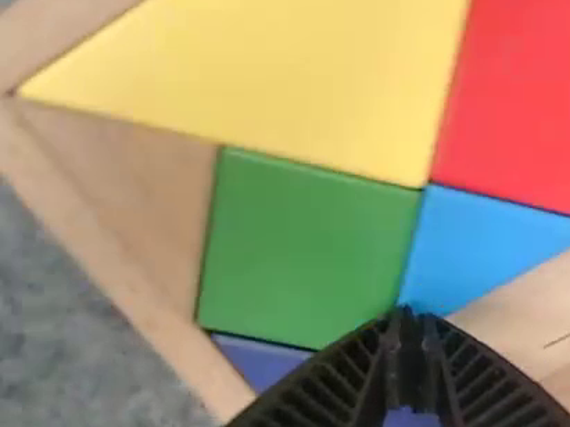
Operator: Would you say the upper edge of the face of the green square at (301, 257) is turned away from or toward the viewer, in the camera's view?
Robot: Toward
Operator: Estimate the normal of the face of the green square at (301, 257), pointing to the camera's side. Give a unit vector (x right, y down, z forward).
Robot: x=-0.18, y=0.32, z=-0.93
